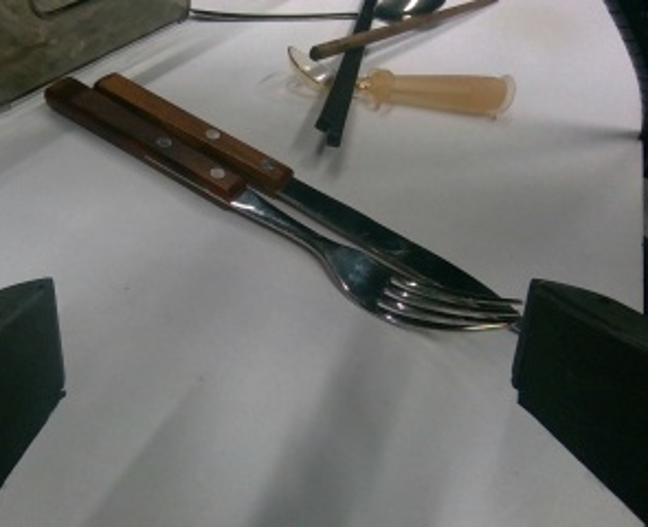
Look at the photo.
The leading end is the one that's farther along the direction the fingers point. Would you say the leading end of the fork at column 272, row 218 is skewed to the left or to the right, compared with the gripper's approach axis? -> left
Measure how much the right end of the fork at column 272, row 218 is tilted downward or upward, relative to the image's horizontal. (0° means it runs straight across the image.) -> down by 32 degrees
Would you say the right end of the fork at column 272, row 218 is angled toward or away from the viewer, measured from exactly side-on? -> toward
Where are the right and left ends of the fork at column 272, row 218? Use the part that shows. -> column 493, row 355 and column 50, row 81
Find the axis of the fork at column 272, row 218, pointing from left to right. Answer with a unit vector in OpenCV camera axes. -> (0.84, 0.53, -0.09)
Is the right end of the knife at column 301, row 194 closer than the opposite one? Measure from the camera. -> yep
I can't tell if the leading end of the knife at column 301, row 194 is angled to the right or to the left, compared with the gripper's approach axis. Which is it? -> left
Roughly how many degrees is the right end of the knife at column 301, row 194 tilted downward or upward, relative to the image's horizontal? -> down by 31 degrees
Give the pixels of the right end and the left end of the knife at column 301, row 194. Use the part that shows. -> column 507, row 316 and column 99, row 75
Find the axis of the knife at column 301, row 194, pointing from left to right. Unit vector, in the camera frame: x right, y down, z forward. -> (0.84, 0.53, -0.08)
